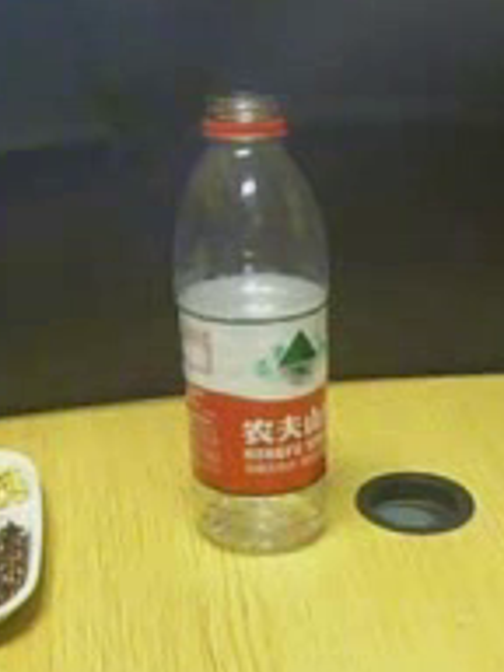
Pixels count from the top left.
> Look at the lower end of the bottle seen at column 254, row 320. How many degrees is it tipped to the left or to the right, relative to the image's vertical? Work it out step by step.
Ends: lower column 263, row 551; upper column 240, row 92
Result: 3 degrees to the right.
